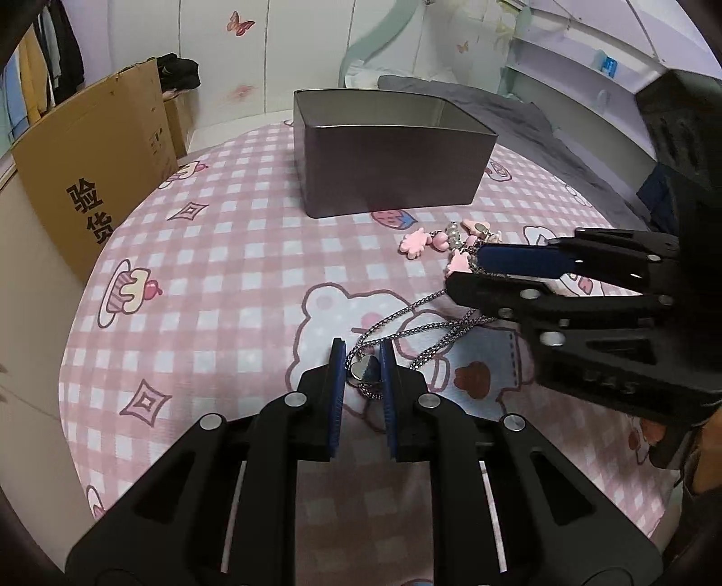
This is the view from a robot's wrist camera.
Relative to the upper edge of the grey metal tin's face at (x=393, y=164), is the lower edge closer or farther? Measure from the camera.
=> farther
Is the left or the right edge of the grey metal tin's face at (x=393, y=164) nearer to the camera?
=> left
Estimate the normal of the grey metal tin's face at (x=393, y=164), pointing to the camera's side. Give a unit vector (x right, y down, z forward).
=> x=0.28, y=0.80, z=-0.53
